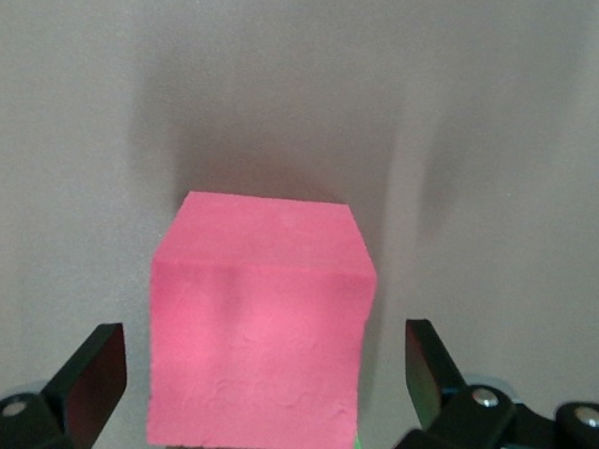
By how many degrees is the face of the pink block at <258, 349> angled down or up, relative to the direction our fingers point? 4 degrees down.
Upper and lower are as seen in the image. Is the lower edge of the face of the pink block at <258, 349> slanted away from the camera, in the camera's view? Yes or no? Yes.
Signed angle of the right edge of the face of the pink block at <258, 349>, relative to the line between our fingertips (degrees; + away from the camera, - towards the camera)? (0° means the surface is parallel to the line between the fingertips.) 1
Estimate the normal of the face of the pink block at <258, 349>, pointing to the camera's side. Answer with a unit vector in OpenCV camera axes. (0.03, 0.33, -0.94)
